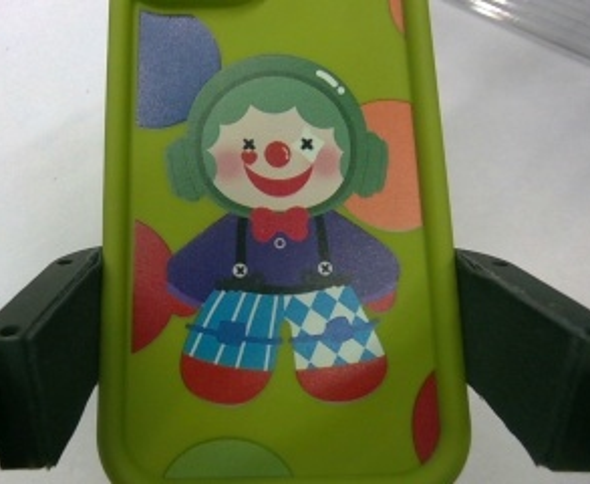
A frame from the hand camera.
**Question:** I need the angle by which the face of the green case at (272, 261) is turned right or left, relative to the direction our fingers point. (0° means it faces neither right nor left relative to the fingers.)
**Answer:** 0°

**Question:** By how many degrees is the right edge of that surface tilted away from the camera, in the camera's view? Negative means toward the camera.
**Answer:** 4

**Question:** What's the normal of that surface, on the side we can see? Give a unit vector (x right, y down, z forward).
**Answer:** [0.13, -0.14, -0.98]

